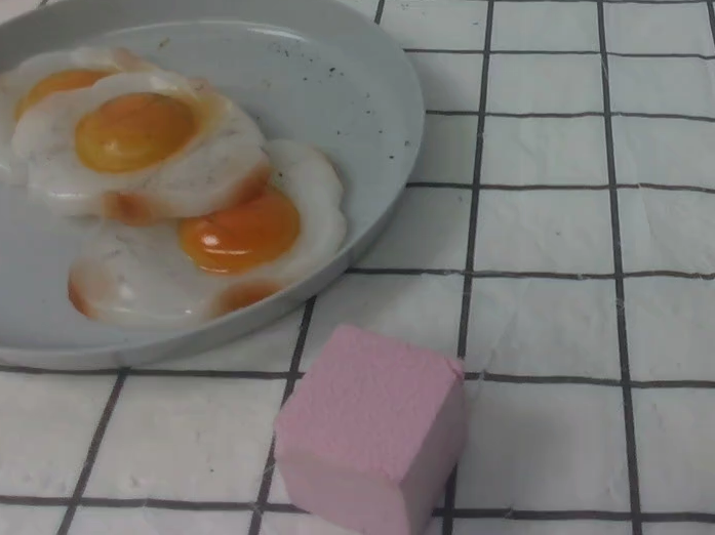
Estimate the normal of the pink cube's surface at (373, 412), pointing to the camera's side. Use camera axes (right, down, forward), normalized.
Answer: x=-0.12, y=-0.65, z=-0.75
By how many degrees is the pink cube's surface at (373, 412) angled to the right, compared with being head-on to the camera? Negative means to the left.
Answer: -7
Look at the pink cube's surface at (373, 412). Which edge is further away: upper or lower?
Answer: upper
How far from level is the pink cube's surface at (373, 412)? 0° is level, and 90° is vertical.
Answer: 1°
